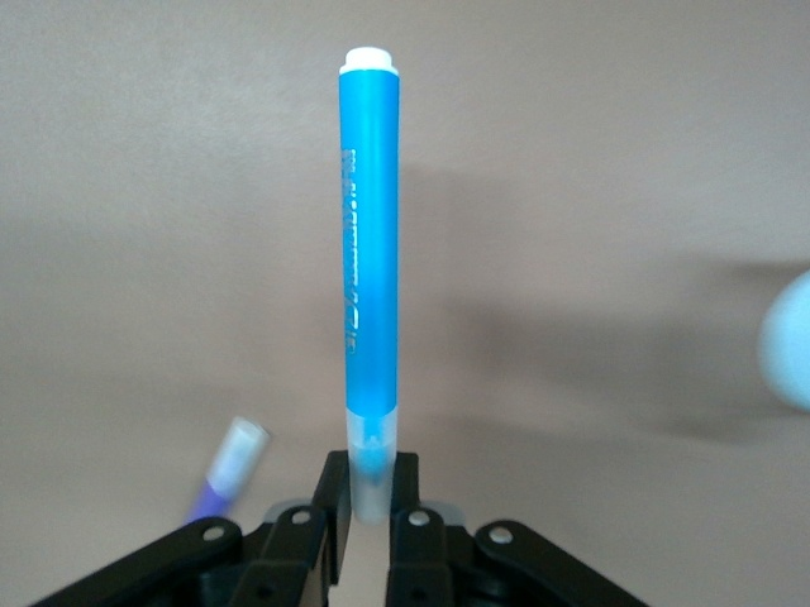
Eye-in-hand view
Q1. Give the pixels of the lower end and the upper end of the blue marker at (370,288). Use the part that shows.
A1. (372,523) and (369,47)

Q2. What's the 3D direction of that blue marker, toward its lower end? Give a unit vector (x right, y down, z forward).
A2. [-0.01, 0.96, 0.29]

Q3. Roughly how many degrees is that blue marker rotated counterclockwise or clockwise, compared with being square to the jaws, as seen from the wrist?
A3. 2 degrees clockwise

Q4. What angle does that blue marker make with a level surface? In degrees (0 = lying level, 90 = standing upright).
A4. 7 degrees

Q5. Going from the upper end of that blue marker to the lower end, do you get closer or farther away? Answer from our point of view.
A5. farther away

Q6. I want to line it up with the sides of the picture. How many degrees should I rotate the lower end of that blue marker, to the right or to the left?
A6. 0 degrees

